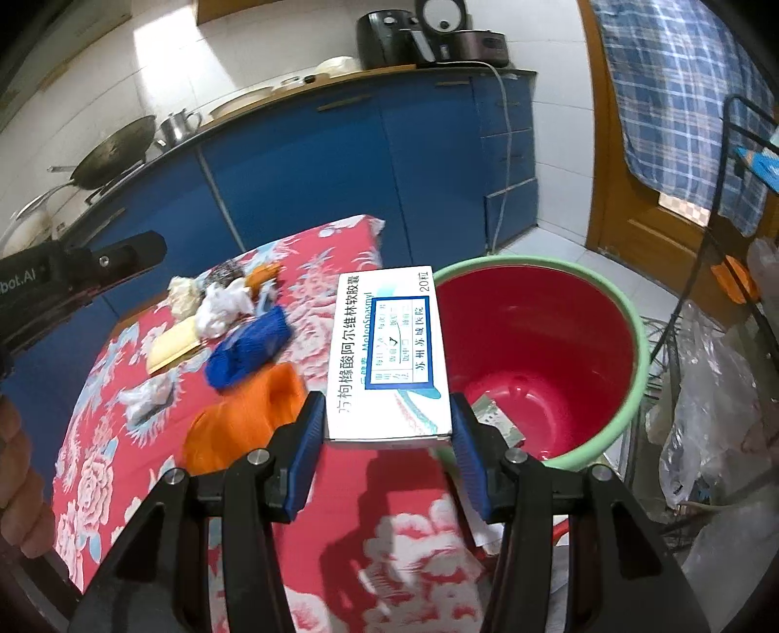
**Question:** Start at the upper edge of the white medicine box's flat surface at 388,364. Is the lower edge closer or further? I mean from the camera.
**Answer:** Closer

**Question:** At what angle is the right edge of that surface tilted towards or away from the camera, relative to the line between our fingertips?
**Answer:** 7 degrees towards

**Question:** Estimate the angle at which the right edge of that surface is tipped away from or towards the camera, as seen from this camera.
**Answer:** 8 degrees towards

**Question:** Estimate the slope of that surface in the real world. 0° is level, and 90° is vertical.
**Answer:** 12 degrees

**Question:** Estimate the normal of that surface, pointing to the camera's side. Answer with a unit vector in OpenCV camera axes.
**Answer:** (-0.12, -0.60, -0.79)

